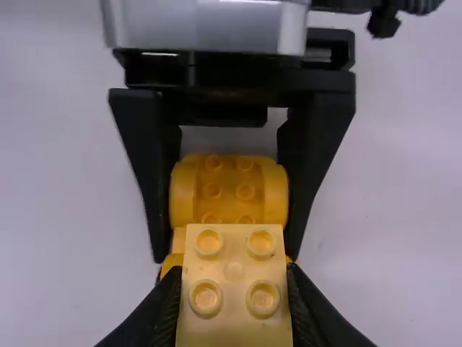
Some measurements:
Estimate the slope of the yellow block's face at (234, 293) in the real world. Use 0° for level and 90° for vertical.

3°.

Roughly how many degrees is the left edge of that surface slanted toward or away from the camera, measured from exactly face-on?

Toward the camera by 2°.

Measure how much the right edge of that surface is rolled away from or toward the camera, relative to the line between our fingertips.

Away from the camera by 2°.

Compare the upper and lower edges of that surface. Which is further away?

The upper edge.

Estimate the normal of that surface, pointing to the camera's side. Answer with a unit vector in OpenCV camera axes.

x=0.02, y=-0.55, z=-0.83

